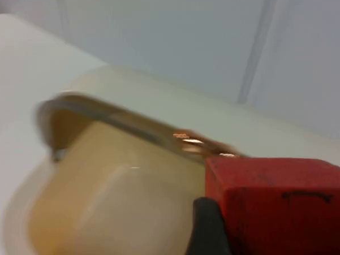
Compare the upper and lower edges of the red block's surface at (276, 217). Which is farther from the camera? the lower edge
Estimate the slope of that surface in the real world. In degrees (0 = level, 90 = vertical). 49°
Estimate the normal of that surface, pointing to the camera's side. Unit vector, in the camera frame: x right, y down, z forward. (-0.05, 0.09, -1.00)
